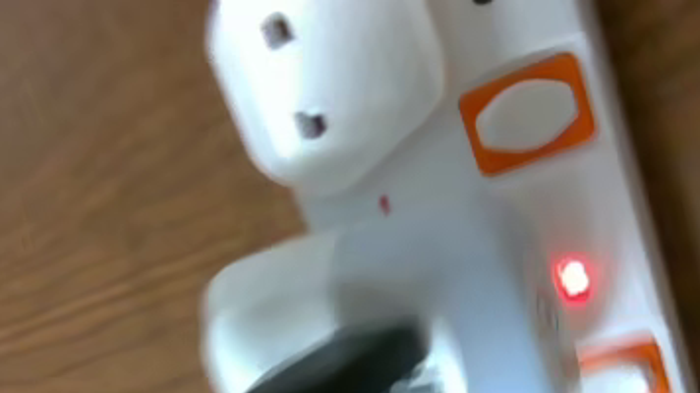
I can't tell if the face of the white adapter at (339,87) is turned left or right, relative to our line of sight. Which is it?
Left.

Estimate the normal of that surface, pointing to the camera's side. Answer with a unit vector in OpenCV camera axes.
x=-0.49, y=0.22, z=-0.84

